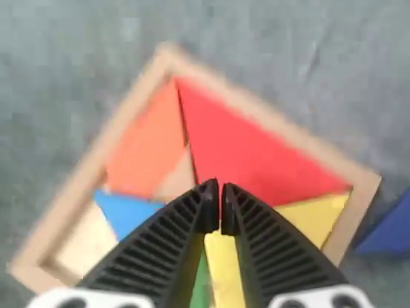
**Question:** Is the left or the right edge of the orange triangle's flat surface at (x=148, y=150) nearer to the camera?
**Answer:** The right edge

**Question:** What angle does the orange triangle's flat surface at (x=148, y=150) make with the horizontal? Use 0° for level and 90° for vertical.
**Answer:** 2 degrees

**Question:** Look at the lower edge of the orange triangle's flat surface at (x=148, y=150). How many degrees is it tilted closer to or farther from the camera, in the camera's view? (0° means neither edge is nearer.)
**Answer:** 9 degrees closer to the camera

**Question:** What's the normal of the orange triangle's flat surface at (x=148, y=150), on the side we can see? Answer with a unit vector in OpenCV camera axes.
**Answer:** x=-0.11, y=-0.14, z=-0.98

